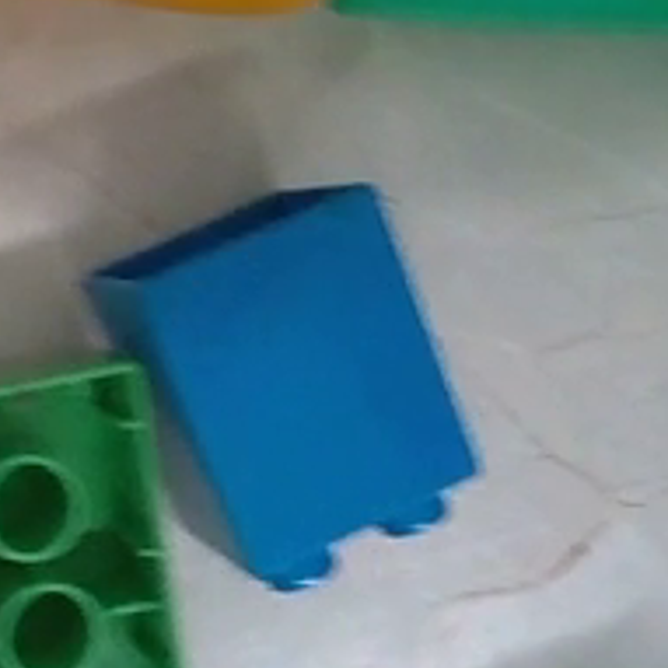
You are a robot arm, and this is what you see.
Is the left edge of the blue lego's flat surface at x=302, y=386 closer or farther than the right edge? Closer
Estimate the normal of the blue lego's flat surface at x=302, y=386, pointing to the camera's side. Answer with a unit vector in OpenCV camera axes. (0.39, 0.07, -0.92)
